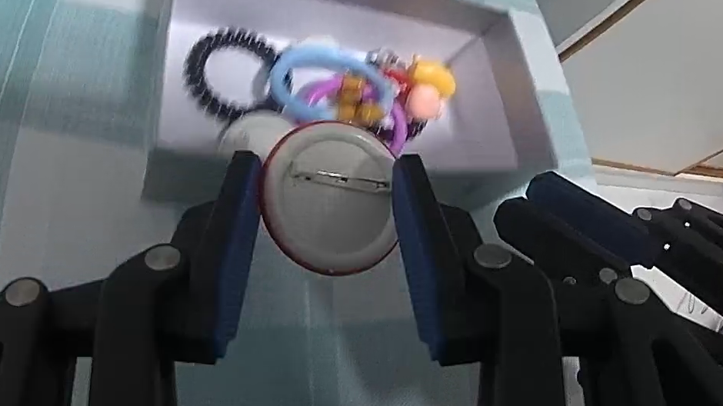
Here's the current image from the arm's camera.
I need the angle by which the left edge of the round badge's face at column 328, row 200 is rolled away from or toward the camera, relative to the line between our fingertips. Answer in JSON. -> {"direction": "toward", "degrees": 5}
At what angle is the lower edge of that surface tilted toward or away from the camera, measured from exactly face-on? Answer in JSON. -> {"direction": "toward", "degrees": 6}
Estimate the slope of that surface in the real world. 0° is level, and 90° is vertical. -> 21°.
